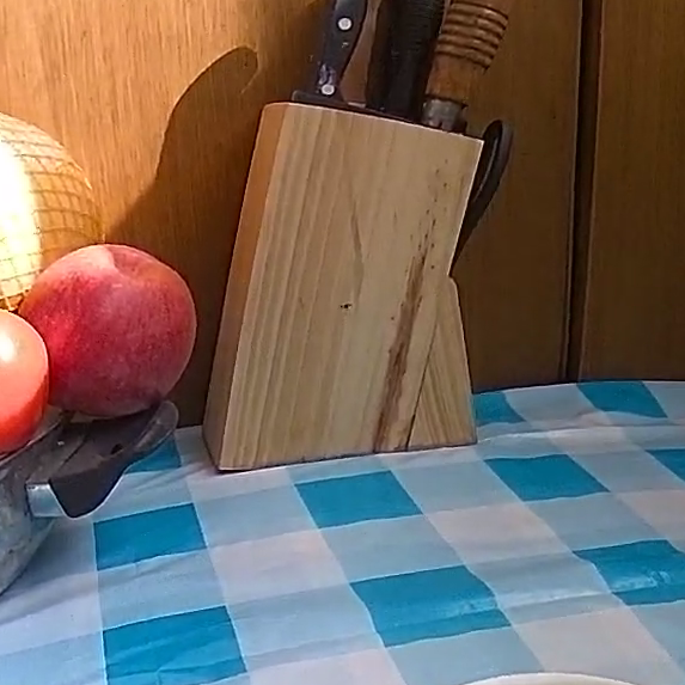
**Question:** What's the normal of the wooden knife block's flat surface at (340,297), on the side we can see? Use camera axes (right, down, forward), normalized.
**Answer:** (0.24, 0.24, -0.94)

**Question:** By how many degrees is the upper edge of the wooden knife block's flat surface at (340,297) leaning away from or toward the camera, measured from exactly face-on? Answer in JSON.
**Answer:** {"direction": "toward", "degrees": 11}

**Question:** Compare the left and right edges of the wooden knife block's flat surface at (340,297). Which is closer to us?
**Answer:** left

